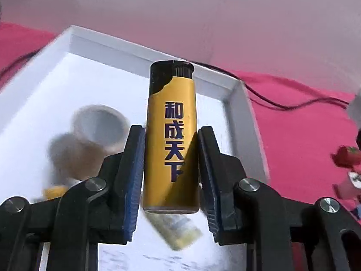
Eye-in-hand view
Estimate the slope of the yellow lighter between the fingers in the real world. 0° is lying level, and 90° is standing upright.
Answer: 19 deg.
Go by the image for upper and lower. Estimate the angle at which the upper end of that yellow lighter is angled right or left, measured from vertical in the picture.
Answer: Left by 1 deg.
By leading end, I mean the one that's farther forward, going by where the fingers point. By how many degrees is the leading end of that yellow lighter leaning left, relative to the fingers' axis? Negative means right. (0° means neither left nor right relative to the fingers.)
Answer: 0
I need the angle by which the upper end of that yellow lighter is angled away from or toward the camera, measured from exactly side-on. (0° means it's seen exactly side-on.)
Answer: Away from the camera by 27 deg.
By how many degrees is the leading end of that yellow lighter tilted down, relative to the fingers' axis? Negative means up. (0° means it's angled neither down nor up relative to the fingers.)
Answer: -36
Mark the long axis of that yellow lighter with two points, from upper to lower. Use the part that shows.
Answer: (171, 60) and (172, 213)
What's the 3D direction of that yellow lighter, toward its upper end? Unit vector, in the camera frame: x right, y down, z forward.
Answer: (-0.03, -0.90, 0.43)
